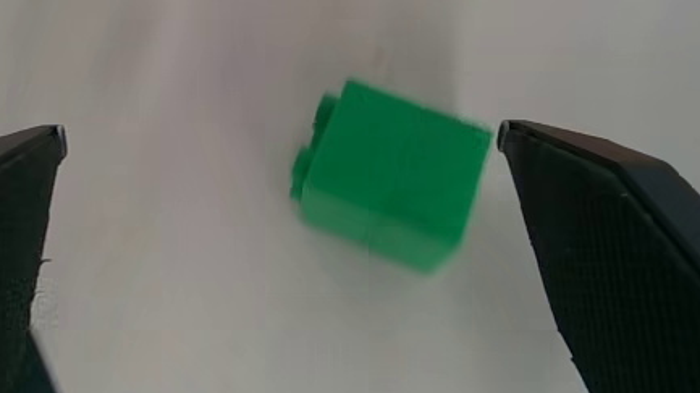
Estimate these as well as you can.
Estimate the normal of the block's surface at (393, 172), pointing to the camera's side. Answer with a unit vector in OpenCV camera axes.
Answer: x=0.02, y=-0.30, z=-0.95
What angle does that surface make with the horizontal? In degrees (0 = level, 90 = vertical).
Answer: 5 degrees
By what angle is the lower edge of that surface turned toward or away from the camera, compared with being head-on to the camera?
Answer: 20 degrees toward
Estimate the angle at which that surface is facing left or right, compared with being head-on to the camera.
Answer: 5 degrees right
